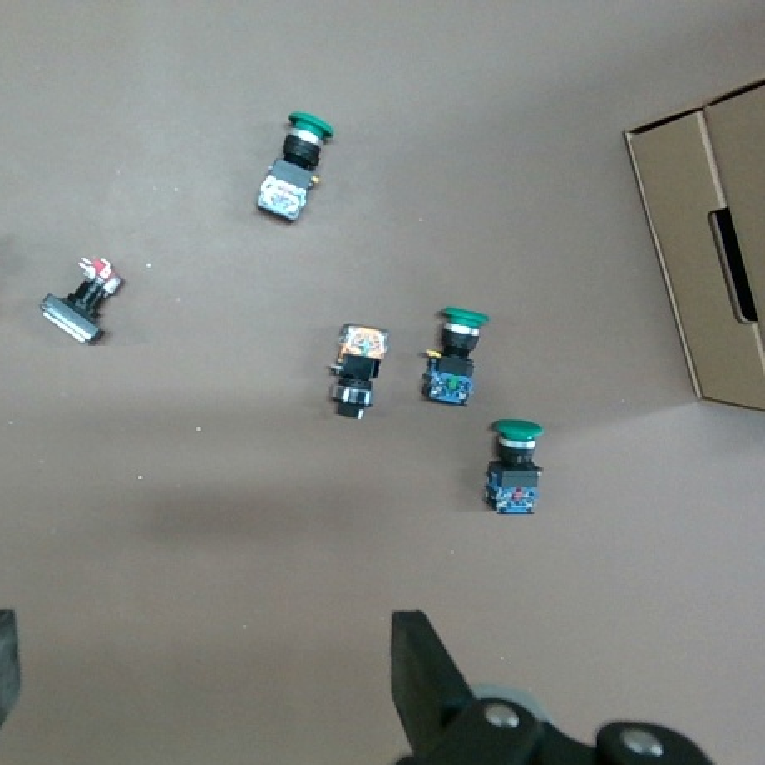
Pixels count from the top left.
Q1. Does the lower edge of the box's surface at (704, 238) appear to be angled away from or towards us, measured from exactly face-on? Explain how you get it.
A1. Normal (right, down, forward): x=-0.92, y=0.35, z=-0.19
Result: away from us

